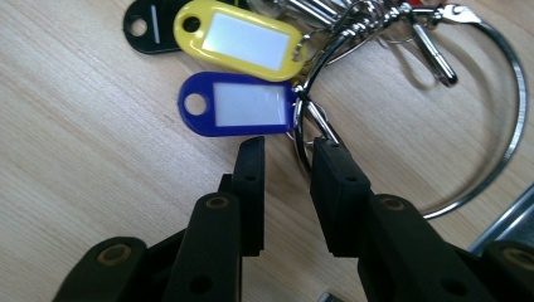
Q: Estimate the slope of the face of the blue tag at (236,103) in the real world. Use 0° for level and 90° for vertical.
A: 7 deg
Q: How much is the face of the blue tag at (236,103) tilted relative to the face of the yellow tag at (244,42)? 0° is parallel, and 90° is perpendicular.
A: 6 deg
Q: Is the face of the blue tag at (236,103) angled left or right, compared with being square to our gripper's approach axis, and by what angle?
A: right by 6 deg
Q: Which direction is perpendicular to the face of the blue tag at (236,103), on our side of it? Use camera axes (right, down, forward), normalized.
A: (0.12, 0.10, -0.99)
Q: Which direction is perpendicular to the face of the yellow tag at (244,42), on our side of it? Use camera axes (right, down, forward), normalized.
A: (0.06, 0.19, -0.98)
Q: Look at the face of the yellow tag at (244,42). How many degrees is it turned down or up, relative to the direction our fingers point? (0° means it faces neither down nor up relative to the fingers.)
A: up by 7 deg
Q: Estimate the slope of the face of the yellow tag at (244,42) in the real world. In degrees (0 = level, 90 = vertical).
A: 2 deg
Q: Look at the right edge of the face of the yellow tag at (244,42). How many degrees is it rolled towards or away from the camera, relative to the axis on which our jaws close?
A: away from the camera by 3 deg
